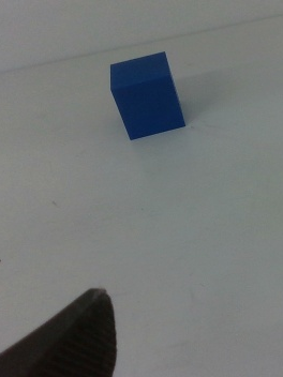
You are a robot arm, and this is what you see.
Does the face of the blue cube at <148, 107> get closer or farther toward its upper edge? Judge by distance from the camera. closer
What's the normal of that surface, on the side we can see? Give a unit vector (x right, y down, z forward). [0.06, 0.60, -0.80]
